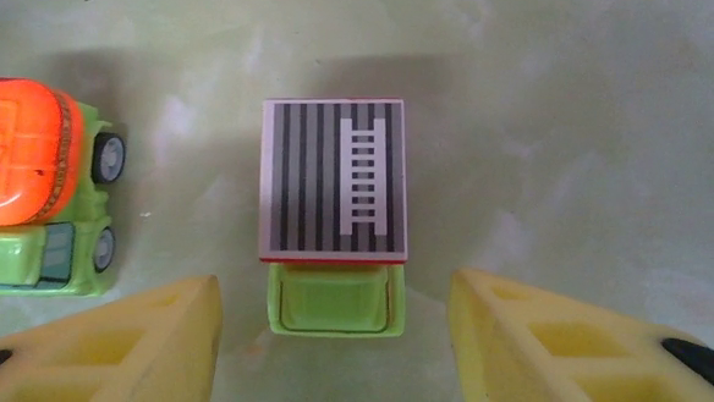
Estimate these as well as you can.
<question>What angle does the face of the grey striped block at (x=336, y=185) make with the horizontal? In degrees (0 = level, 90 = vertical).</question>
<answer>1 degree.</answer>
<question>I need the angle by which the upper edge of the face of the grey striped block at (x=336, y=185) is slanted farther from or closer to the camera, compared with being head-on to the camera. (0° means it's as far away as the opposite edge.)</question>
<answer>2 degrees farther from the camera.</answer>
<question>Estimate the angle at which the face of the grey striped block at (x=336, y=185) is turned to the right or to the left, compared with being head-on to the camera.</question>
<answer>2 degrees to the left.</answer>
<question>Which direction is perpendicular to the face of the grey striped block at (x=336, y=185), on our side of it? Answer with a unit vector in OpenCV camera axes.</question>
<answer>(0.00, -0.01, -1.00)</answer>
